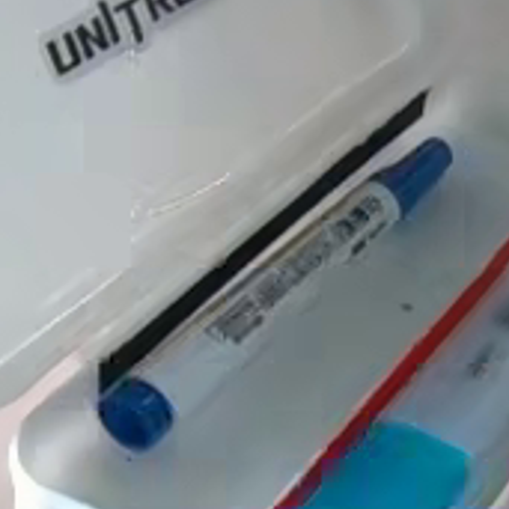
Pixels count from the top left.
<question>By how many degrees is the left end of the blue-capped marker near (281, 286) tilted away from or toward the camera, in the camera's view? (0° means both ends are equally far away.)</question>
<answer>Toward the camera by 41°.</answer>
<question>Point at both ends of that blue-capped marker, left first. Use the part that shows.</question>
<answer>(111, 436) and (445, 144)</answer>
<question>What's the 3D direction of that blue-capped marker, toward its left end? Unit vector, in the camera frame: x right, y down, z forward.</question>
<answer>x=-0.58, y=0.50, z=-0.64</answer>
